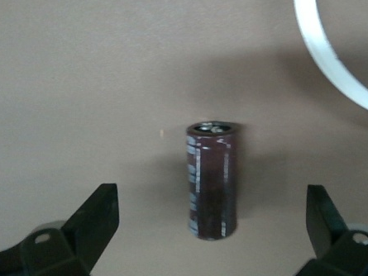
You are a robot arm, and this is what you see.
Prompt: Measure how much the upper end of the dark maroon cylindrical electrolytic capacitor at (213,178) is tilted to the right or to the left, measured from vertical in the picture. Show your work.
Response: Ends: upper (214,122); lower (211,240)
Result: 2 degrees right.

